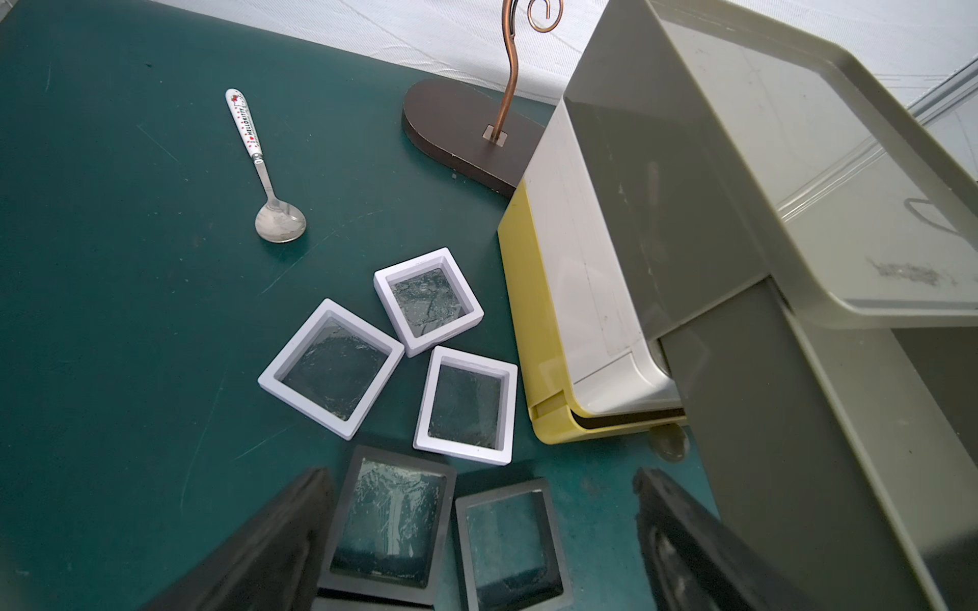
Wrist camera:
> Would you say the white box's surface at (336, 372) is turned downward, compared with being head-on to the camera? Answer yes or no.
no
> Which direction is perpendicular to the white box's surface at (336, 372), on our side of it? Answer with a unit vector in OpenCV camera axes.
(0.27, -0.44, -0.85)
